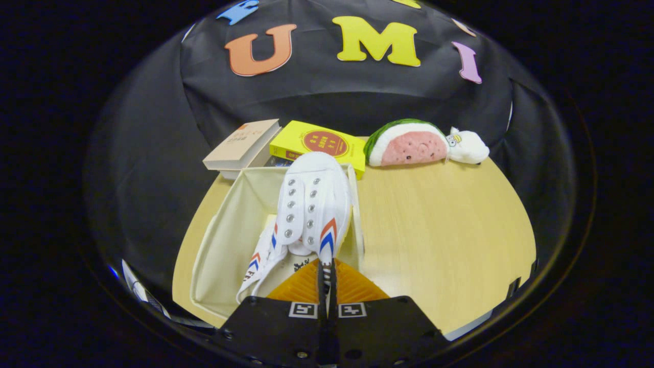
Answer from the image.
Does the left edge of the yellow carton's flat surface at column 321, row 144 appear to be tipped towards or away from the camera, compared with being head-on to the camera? towards the camera
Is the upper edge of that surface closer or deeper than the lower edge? deeper
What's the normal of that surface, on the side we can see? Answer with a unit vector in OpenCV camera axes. [0.23, -0.58, -0.78]
